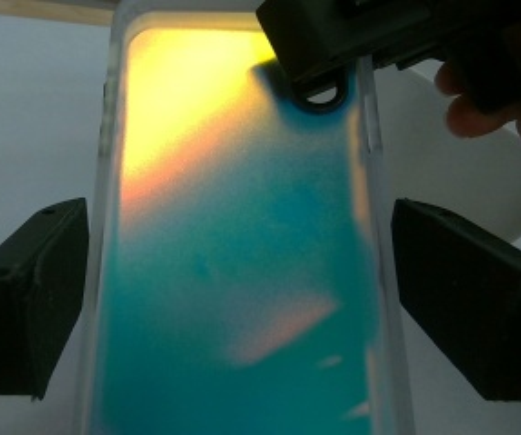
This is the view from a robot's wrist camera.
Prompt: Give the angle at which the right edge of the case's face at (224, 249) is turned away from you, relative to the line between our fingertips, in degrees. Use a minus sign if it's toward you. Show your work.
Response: Normal (right, down, forward): (0.14, -0.40, -0.91)
Line between the fingertips: (0.99, 0.00, 0.16)
Result: 0

